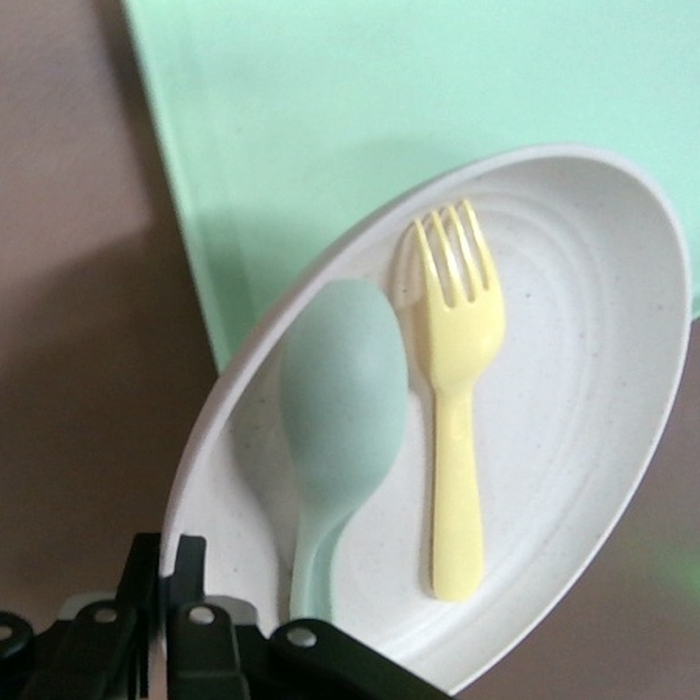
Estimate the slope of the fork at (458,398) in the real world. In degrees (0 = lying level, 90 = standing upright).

5 degrees

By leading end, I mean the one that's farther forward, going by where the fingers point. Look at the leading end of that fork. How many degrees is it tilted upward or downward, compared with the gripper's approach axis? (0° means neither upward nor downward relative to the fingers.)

down by 67 degrees

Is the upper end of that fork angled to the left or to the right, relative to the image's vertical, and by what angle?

right by 1 degree

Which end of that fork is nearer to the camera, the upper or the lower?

upper

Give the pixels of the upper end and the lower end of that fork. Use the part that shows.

(461,200) and (452,601)

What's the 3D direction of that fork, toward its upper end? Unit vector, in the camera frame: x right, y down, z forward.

(-0.07, -0.88, -0.48)

